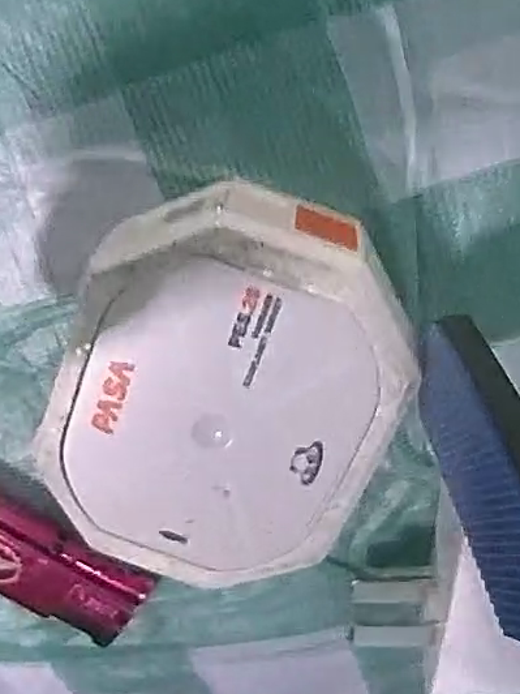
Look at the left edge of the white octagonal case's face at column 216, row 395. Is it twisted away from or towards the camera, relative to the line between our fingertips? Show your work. Normal (right, down, forward): (-0.09, 0.43, -0.90)
Line between the fingertips: (1.00, -0.01, 0.08)
Result: away from the camera
